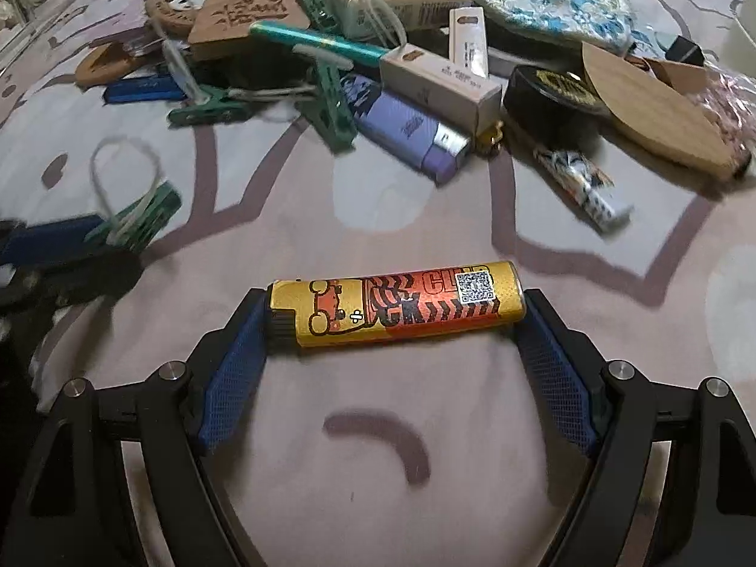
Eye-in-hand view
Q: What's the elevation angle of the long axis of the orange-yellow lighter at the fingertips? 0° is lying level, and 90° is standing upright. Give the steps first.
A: Ends: right 523,286; left 268,322
Axis, left to right (right, down, forward): x=0.99, y=-0.14, z=-0.01
Up: x=-0.09, y=-0.45, z=-0.89
Result: 1°
